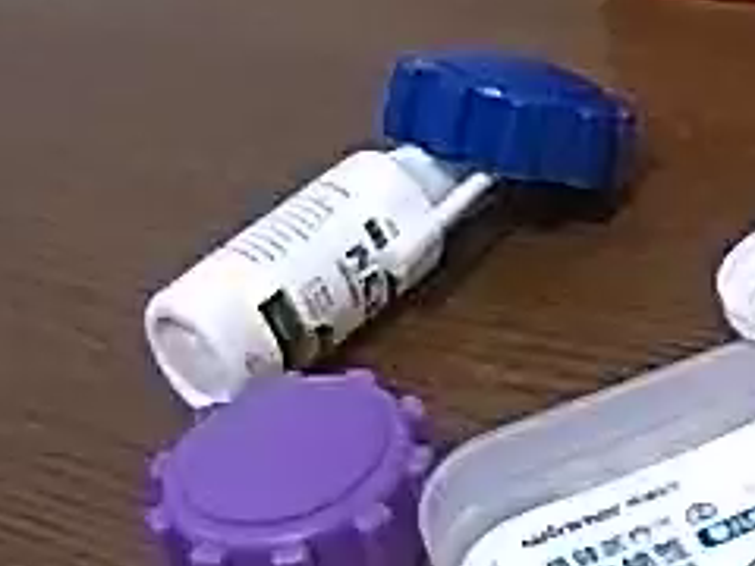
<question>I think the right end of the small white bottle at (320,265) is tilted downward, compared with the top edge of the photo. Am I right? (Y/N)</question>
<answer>N</answer>
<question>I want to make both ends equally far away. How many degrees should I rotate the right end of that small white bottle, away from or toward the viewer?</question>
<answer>Turn it toward the viewer by 27 degrees</answer>
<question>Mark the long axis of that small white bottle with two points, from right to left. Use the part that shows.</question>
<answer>(480,156) and (162,377)</answer>
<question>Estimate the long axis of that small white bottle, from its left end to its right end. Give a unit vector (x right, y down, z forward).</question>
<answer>[0.73, -0.50, 0.47]</answer>
